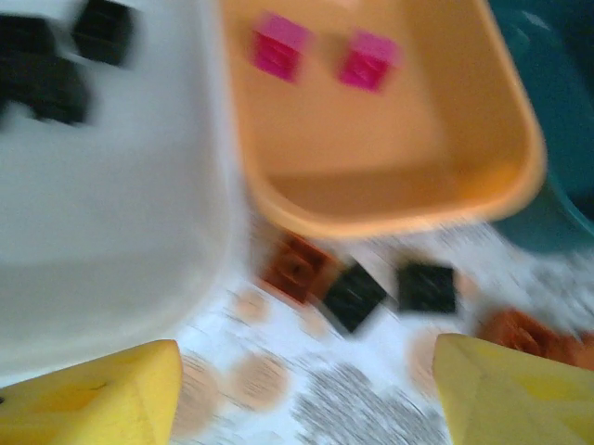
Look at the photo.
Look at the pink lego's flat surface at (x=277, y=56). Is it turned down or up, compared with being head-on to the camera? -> Down.
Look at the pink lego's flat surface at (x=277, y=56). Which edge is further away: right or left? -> The left edge.
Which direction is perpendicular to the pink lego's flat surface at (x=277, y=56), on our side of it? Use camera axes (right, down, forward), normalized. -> [-0.39, 0.85, -0.37]
